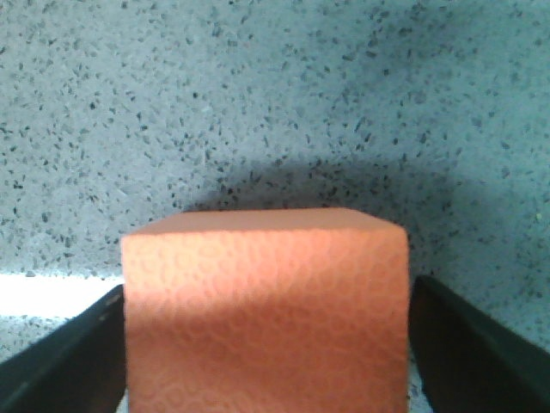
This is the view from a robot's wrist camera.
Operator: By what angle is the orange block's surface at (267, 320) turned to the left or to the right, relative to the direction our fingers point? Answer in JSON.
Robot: {"direction": "right", "degrees": 3}
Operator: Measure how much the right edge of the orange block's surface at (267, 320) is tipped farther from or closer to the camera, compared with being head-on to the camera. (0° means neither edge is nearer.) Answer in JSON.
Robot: {"direction": "farther", "degrees": 2}
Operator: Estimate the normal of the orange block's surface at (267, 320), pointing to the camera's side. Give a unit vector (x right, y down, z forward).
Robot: [0.04, 0.03, -1.00]
